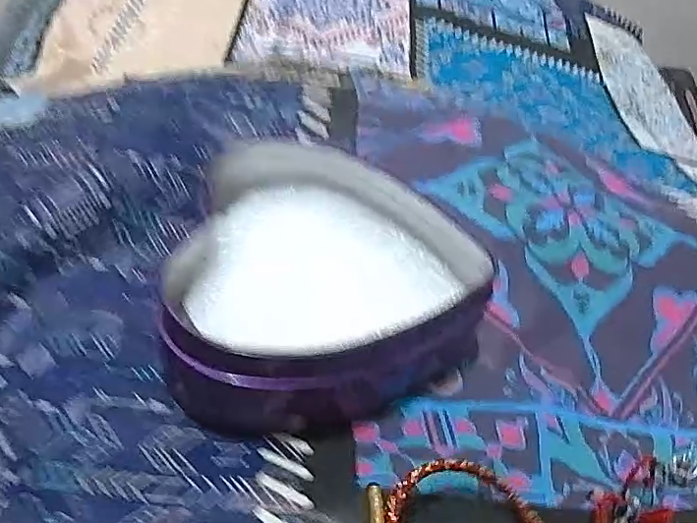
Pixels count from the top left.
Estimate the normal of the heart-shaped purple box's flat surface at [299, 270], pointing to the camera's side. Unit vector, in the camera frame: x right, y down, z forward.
[0.18, -0.74, -0.65]
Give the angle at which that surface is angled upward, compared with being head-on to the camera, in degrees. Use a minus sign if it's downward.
47
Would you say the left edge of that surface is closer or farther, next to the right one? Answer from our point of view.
closer
